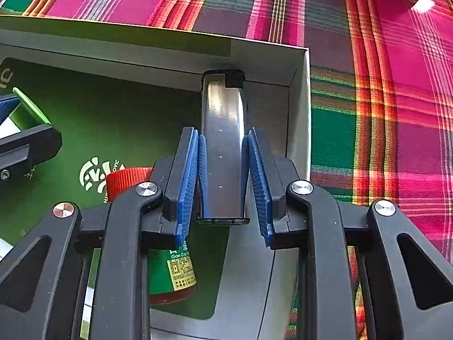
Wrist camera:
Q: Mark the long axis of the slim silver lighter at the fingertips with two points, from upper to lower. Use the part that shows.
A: (224, 68) and (221, 224)
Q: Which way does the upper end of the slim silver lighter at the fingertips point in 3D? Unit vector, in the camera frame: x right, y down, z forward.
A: [0.01, -0.99, 0.17]
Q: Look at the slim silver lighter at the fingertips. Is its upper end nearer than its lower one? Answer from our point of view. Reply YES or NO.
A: NO
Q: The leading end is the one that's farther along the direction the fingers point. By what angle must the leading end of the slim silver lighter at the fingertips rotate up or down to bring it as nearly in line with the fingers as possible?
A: turn it 44 degrees down
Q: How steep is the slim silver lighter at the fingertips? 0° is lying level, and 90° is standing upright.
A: 4 degrees
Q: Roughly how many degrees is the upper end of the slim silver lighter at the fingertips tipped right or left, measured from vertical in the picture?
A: 1 degree right
